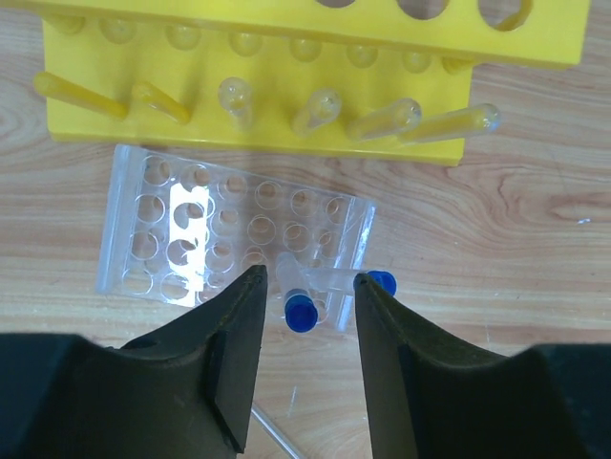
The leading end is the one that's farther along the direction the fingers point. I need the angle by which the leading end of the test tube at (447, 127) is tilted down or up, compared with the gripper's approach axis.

42° down.

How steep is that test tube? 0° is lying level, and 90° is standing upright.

85°.

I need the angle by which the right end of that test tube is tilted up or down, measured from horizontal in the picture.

12° up.

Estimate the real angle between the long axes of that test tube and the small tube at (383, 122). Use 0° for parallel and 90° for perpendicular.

1°.

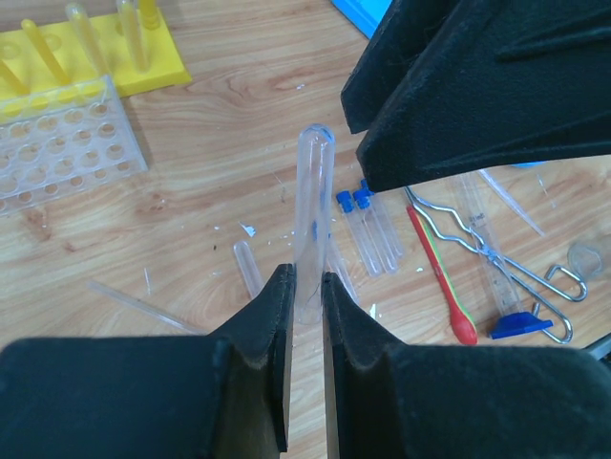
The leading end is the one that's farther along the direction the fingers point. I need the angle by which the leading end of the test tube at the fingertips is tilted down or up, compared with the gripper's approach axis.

63° up.

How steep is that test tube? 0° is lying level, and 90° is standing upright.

37°.

